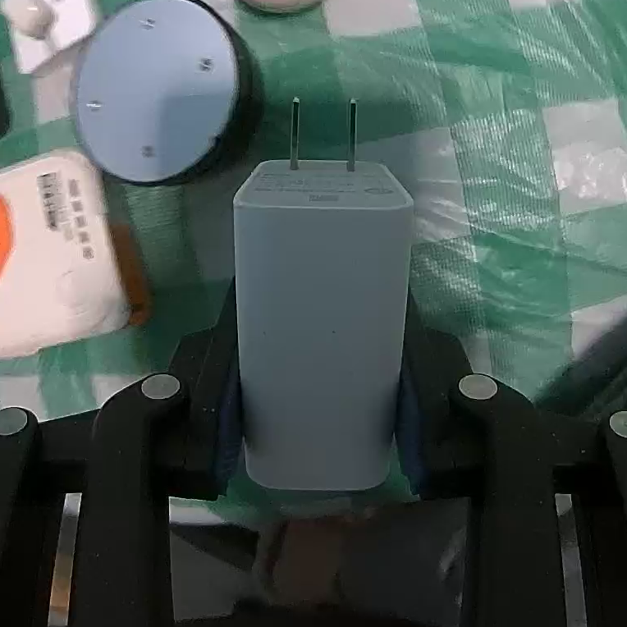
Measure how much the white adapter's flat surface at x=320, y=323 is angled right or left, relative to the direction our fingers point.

1° left.

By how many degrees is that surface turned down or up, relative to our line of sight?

23° down.

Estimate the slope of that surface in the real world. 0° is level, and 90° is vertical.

8°.

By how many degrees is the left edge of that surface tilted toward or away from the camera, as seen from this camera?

0°.

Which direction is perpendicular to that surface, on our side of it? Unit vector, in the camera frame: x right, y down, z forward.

x=-0.02, y=0.38, z=-0.93

